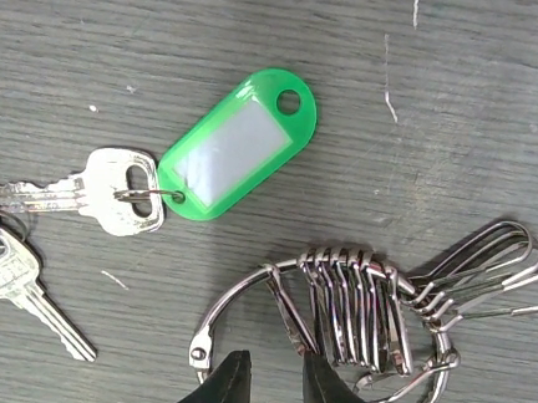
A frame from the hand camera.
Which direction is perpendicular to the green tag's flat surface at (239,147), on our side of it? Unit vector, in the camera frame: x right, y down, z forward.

x=-0.06, y=0.29, z=-0.96

